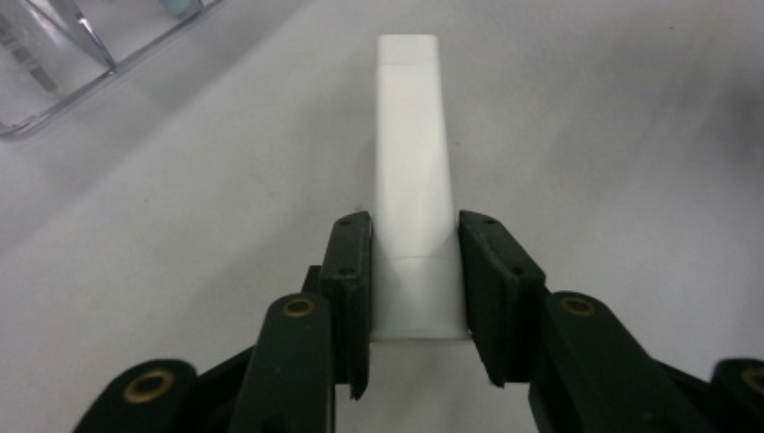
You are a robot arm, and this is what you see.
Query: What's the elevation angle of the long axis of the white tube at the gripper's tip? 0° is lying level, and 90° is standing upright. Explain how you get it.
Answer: Ends: upper (409, 34); lower (417, 339)
Axis, lower to upper (right, down, forward): (0.01, -0.93, 0.36)
Up: (0.15, -0.35, -0.93)
Result: 1 deg
